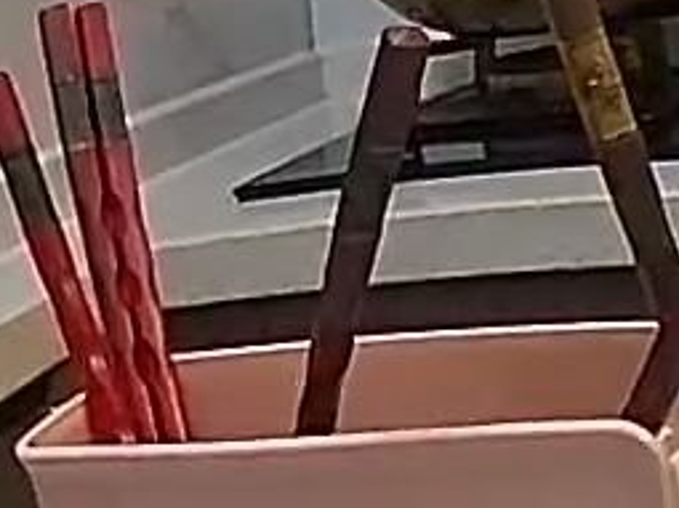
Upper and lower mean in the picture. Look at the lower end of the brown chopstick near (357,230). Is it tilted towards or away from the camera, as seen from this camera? Away.
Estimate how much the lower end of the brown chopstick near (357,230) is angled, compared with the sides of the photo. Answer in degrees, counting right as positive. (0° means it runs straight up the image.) -13
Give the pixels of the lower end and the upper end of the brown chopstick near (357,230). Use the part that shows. (313,436) and (409,27)
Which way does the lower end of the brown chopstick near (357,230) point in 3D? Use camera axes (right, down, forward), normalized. [-0.15, 0.82, 0.56]
